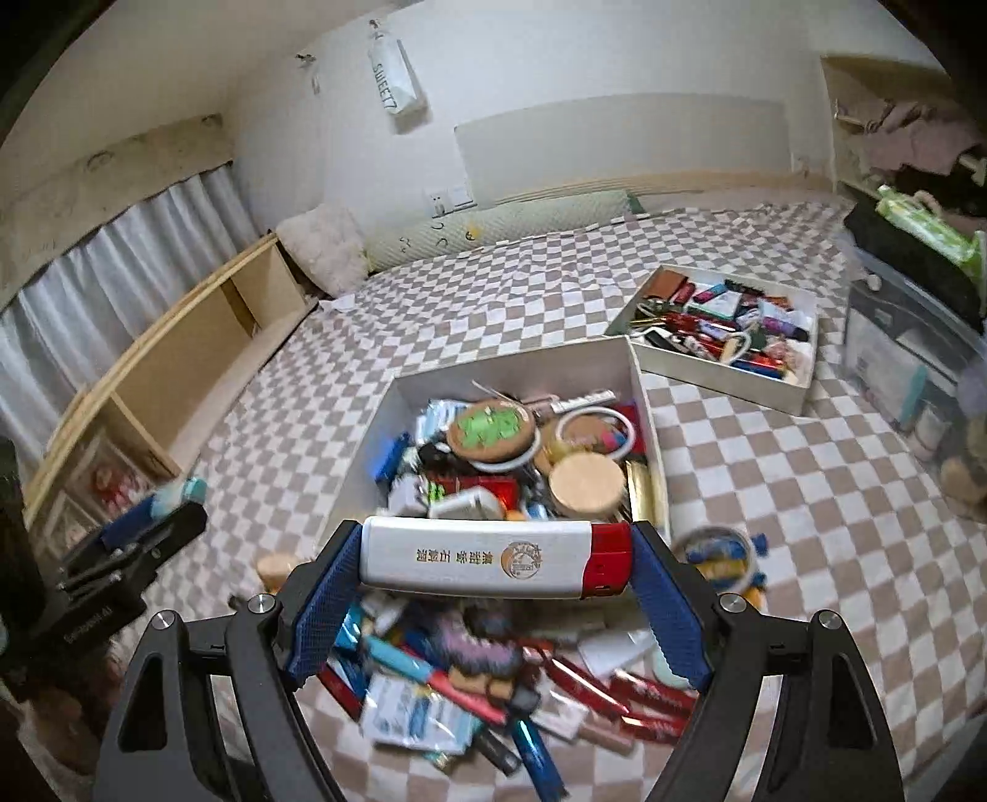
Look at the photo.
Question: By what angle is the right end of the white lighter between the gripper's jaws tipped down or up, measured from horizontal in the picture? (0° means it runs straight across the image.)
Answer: Down by 2 degrees.

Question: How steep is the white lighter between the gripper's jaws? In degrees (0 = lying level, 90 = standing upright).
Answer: 12 degrees.

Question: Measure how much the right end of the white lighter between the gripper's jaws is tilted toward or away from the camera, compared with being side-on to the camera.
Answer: Toward the camera by 4 degrees.

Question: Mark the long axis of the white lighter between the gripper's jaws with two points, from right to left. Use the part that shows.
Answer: (631, 560) and (359, 550)

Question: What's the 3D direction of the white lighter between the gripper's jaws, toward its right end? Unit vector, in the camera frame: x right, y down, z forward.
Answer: (1.00, 0.01, -0.08)

